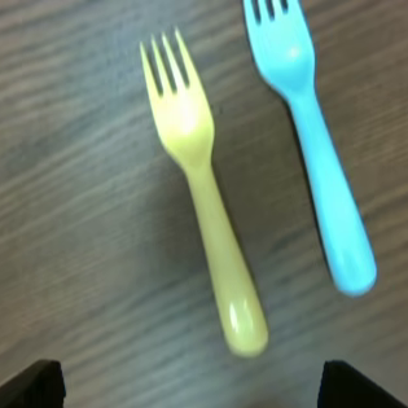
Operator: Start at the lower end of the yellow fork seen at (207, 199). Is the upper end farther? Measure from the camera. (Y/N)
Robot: N
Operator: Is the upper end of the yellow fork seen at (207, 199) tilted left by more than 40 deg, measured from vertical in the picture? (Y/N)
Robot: N
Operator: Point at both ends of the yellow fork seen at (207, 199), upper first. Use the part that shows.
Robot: (159, 35) and (252, 356)
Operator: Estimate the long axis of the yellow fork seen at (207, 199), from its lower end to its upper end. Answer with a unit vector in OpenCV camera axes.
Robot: [-0.28, -0.94, -0.20]
